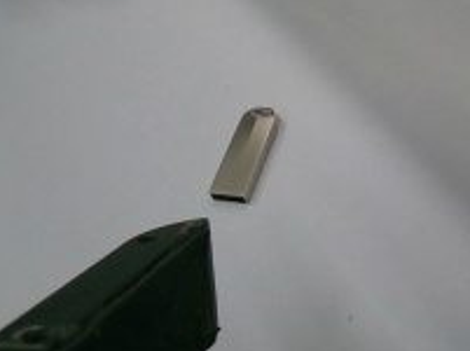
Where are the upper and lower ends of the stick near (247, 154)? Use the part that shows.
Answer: (268, 107) and (226, 202)
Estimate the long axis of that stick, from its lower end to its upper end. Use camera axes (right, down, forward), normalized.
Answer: x=0.34, y=-0.79, z=0.51
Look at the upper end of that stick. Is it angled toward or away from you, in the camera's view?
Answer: away from me
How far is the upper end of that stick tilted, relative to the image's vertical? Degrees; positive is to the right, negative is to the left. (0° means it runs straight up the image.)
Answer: 24
